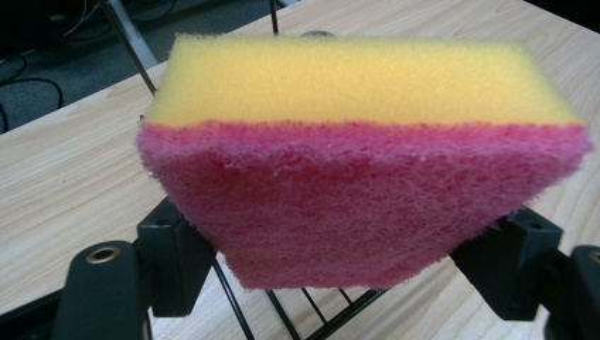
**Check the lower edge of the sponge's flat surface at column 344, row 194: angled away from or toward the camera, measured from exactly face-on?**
away from the camera

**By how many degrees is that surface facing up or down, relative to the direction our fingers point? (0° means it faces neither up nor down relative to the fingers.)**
42 degrees down

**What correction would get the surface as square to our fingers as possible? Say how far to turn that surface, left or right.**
turn it 1 degree left

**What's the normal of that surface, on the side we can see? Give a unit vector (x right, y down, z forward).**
x=0.01, y=0.86, z=-0.50

